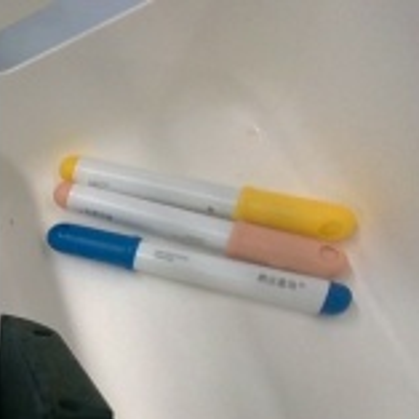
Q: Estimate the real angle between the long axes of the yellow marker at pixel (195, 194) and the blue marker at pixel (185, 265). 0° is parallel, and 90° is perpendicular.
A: 2 degrees.
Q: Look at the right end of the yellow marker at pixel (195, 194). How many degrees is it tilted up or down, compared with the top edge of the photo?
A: Down by 11 degrees.
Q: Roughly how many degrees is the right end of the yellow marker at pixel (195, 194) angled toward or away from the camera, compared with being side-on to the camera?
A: Toward the camera by 6 degrees.
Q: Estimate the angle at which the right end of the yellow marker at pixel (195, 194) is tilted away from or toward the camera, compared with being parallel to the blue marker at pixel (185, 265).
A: Toward the camera by 1 degree.
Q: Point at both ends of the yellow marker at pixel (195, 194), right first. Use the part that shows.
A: (355, 226) and (60, 168)
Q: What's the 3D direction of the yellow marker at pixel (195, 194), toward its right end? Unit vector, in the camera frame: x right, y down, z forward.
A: x=0.96, y=0.26, z=-0.08
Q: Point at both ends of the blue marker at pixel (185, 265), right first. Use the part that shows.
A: (349, 304) and (49, 233)
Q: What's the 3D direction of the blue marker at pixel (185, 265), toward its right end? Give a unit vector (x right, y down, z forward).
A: x=0.97, y=0.25, z=-0.05
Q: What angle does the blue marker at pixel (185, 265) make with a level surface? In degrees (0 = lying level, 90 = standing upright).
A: 2 degrees.
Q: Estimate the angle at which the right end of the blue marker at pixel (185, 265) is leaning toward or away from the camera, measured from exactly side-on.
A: Toward the camera by 4 degrees.
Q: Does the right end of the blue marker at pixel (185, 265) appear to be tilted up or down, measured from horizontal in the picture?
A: Down.
